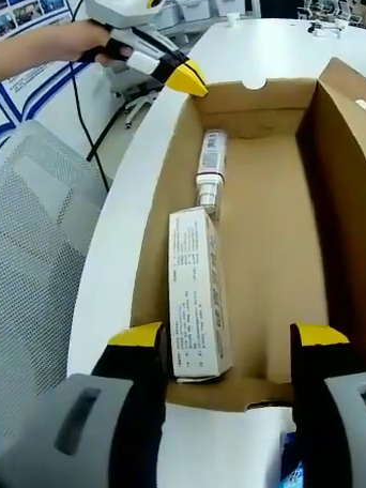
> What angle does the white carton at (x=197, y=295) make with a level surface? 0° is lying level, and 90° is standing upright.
1°
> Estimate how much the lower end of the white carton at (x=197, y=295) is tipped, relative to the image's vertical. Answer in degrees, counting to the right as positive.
4
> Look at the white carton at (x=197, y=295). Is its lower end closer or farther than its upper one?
Closer
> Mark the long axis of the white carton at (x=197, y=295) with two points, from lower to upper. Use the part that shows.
(x=204, y=381) and (x=193, y=208)
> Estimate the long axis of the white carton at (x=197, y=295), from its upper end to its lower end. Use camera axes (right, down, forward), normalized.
[0.01, 0.90, -0.44]
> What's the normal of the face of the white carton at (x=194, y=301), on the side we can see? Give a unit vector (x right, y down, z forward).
[-0.23, -0.44, -0.87]
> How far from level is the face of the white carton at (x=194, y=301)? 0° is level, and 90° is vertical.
5°
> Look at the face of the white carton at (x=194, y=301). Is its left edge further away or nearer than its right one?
Further away
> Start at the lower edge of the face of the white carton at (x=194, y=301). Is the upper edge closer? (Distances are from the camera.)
No
